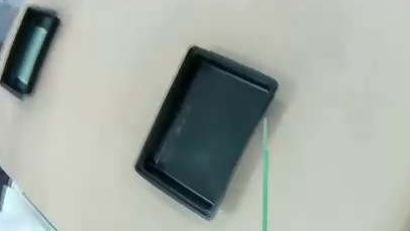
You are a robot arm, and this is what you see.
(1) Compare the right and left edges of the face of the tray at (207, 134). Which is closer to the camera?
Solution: The right edge
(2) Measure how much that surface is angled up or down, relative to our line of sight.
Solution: 8° up
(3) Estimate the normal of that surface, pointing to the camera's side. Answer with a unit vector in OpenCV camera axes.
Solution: (-0.47, -0.17, -0.86)
